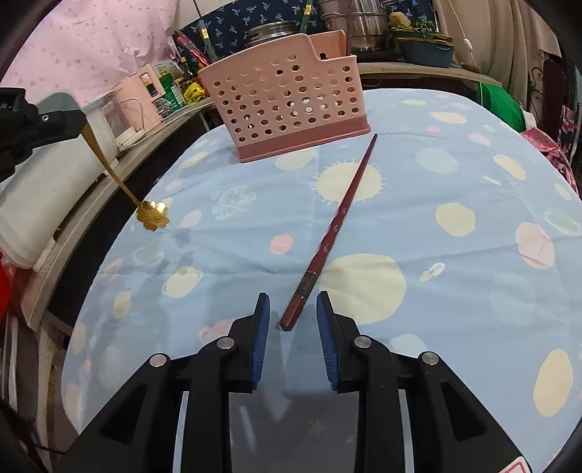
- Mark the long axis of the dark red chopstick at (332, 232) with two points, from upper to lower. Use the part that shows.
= (376, 133) and (283, 329)
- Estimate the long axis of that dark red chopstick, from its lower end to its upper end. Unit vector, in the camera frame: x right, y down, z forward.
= x=0.45, y=-0.75, z=0.49
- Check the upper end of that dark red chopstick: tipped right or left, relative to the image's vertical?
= right
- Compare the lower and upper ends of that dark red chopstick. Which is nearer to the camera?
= lower
